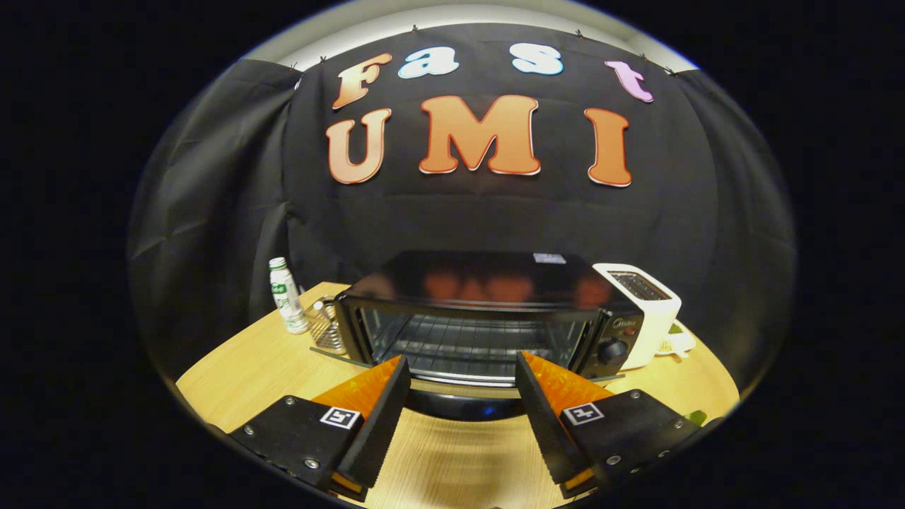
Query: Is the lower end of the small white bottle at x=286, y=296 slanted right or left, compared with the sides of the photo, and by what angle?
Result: 18° right
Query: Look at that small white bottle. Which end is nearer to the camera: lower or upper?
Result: upper
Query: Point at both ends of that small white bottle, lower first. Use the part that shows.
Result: x=301, y=333 and x=276, y=258
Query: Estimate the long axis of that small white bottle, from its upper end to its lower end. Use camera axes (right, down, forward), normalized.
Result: (0.04, 0.97, 0.24)
